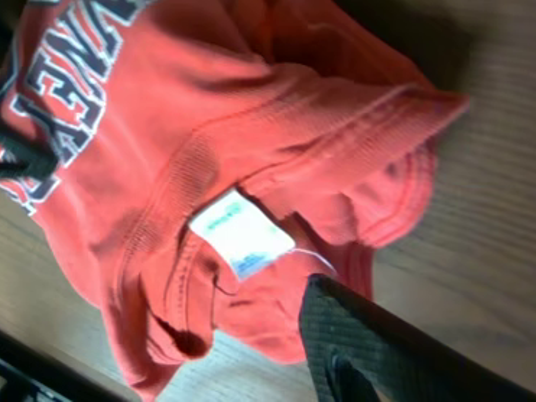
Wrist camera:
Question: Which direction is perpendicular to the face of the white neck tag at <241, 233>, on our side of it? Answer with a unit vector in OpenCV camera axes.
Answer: [-0.05, 0.45, -0.89]

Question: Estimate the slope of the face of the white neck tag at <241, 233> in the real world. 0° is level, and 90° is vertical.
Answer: 7°.

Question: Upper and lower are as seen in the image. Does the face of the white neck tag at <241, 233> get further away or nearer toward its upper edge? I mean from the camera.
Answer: Nearer.

